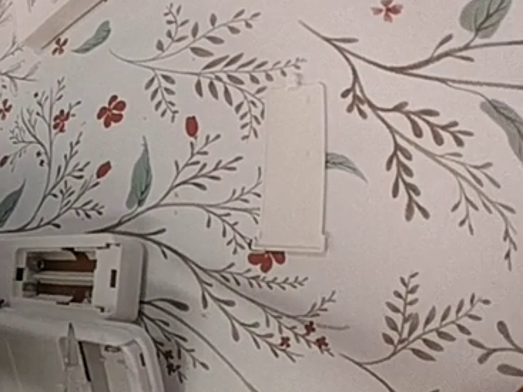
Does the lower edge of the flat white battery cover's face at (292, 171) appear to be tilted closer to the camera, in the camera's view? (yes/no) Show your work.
Normal (right, down, forward): [-0.39, -0.24, -0.89]
Result: yes

